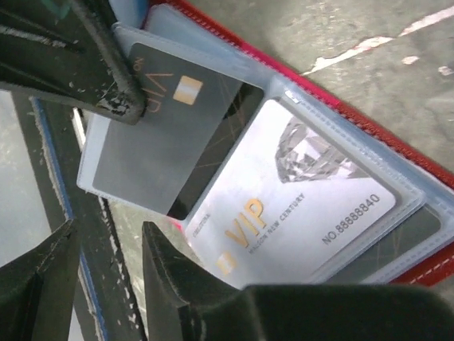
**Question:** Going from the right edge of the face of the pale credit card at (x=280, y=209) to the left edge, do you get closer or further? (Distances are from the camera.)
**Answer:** Further.

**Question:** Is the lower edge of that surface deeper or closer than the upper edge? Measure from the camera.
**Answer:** Deeper.

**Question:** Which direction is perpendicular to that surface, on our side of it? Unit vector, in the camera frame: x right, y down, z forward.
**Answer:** (-0.63, 0.19, -0.75)

